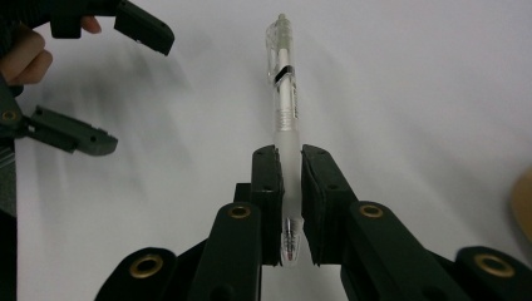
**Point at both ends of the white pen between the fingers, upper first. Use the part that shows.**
x=278, y=14 and x=296, y=265

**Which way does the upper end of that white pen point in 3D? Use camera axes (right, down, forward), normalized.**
(-0.03, -0.89, 0.46)

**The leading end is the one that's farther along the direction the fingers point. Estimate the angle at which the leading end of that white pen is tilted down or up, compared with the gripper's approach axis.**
Up by 46 deg.

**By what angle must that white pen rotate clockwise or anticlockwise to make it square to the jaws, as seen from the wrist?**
Turn it clockwise by 2 deg.

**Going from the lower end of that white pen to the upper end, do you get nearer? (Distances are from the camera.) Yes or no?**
No.

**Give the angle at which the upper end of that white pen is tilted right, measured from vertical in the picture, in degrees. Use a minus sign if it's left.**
-4

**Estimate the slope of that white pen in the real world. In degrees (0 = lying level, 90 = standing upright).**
2 deg.

